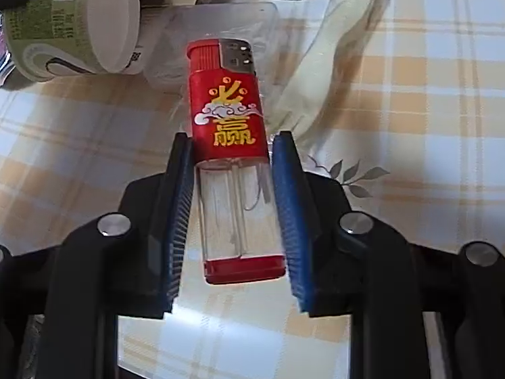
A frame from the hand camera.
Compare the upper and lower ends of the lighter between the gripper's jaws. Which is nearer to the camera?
Lower.
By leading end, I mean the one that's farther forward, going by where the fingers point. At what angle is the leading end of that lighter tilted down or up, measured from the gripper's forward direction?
35 degrees up.
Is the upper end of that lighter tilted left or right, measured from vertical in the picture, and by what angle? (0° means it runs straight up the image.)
6 degrees left.
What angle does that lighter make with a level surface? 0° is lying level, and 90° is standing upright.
4 degrees.
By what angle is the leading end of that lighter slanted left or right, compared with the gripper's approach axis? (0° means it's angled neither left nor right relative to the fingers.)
7 degrees left.
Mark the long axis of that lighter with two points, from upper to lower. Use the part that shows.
(219,38) and (246,282)
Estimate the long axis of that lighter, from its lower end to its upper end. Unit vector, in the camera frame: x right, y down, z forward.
(-0.12, -0.93, 0.34)
